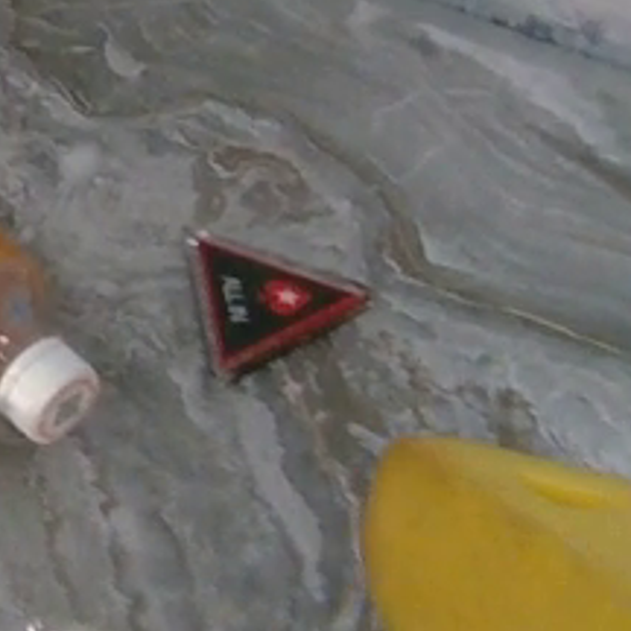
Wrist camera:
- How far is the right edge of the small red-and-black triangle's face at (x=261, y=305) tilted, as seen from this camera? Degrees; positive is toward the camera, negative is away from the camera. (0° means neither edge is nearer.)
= -6
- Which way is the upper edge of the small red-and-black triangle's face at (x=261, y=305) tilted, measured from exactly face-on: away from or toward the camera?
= Away.
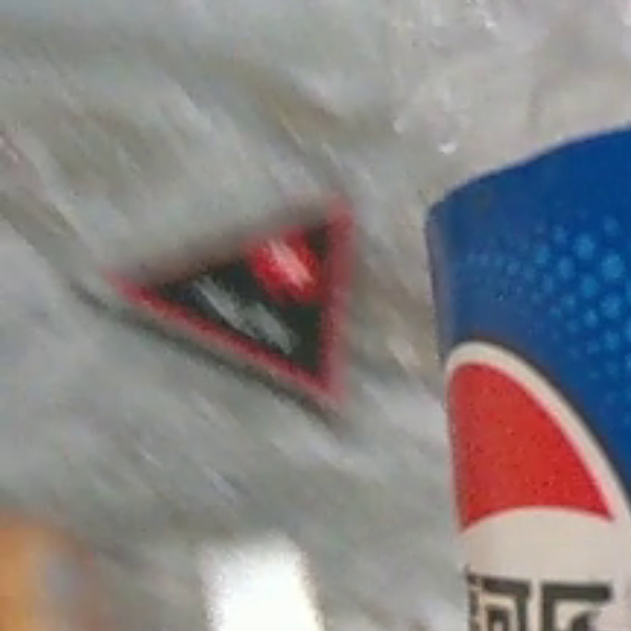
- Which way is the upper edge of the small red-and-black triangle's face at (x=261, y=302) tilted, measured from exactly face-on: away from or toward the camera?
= Away.
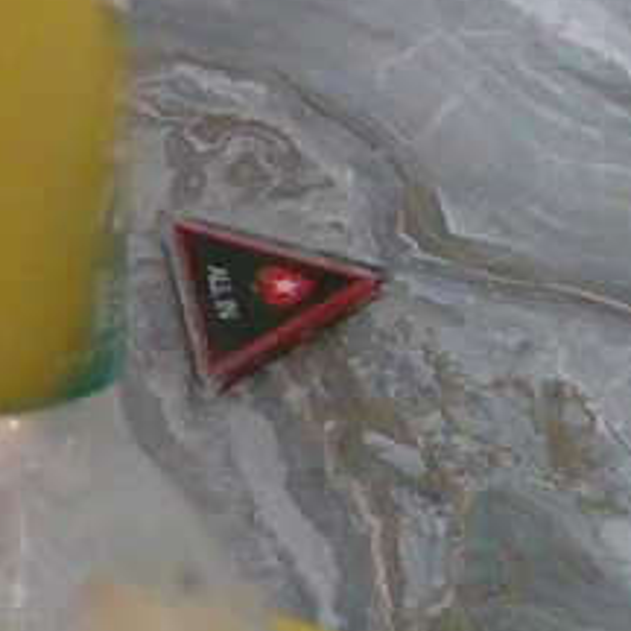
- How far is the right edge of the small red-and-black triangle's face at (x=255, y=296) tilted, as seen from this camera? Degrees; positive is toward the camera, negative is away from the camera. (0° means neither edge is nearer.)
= -5
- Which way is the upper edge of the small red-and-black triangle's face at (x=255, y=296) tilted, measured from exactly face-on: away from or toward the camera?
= Away.
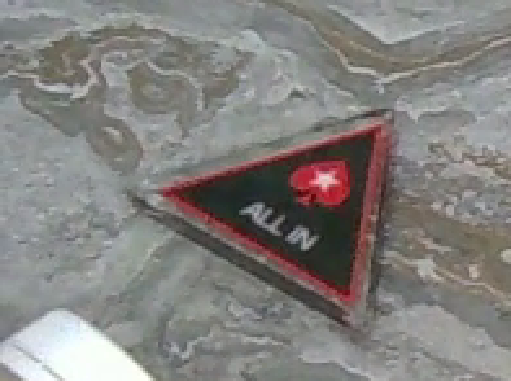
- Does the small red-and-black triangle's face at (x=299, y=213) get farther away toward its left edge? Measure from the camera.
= Yes.
